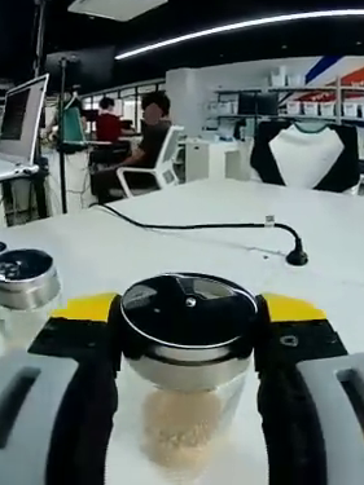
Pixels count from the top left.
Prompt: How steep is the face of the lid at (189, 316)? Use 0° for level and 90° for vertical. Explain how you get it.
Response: Normal (right, down, forward): x=0.03, y=-0.92, z=-0.40
Up: x=0.00, y=-0.92, z=-0.40
Result: 2 degrees

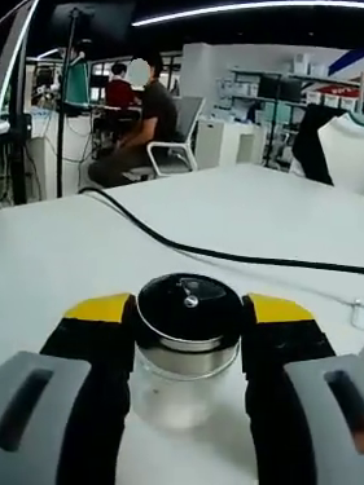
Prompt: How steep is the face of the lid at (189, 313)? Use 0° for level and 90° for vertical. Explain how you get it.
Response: Normal (right, down, forward): x=0.05, y=-0.82, z=-0.57
Up: x=0.11, y=-0.87, z=-0.48
Result: 7 degrees

